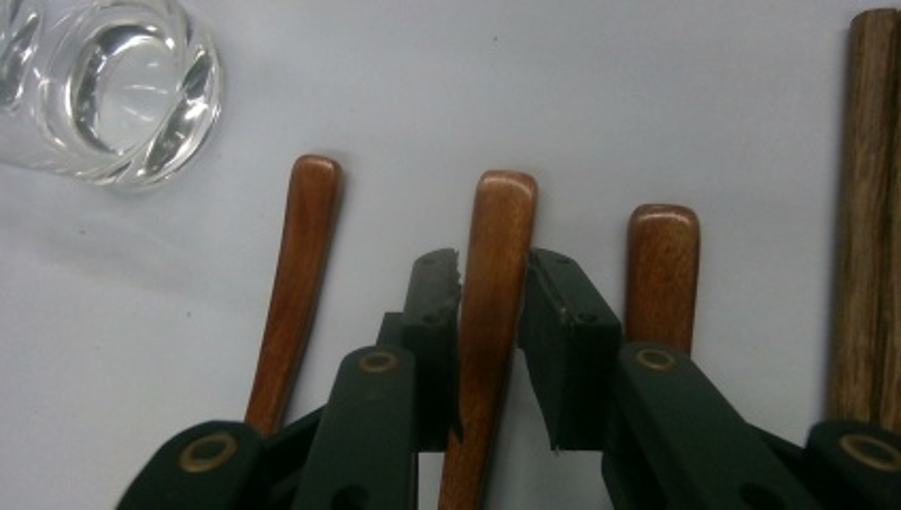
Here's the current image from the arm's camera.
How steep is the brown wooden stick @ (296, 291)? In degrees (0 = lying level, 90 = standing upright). 1°.
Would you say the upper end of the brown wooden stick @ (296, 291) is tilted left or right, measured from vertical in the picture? Right.
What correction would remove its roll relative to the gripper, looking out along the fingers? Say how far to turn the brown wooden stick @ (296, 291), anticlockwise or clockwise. Turn it 13° anticlockwise.
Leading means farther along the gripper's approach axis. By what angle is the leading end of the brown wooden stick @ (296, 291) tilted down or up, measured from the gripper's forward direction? 69° up.
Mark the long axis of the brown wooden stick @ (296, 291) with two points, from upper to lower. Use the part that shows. (327, 158) and (262, 434)
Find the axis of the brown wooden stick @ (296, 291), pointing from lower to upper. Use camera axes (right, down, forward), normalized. x=0.21, y=-0.98, z=0.06
